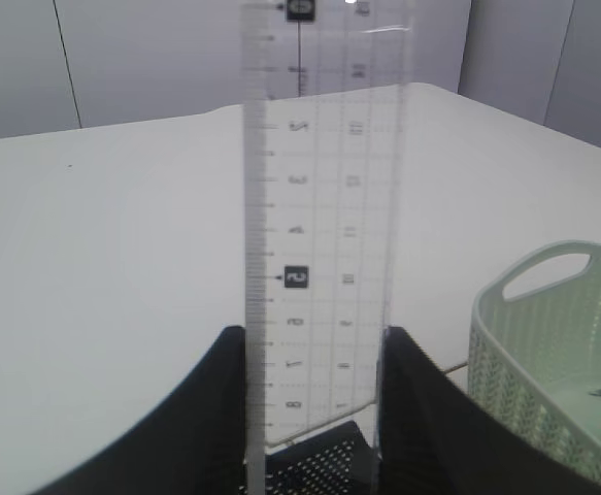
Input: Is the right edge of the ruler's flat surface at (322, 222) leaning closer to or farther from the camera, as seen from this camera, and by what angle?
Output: 3 deg farther
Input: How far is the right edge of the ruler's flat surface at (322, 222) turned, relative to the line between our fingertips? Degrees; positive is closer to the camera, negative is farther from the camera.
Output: -1
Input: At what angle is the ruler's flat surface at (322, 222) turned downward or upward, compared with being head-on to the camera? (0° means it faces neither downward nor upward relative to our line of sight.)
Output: 13 deg down
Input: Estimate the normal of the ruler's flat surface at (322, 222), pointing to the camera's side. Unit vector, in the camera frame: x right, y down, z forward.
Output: [0.01, 0.27, -0.96]
